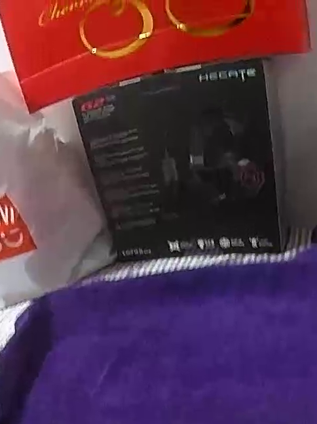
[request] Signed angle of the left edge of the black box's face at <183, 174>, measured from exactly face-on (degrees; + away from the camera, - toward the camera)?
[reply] 18
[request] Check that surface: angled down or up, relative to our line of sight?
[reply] down
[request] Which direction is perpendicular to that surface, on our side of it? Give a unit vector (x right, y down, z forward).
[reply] (-0.33, 0.38, -0.86)
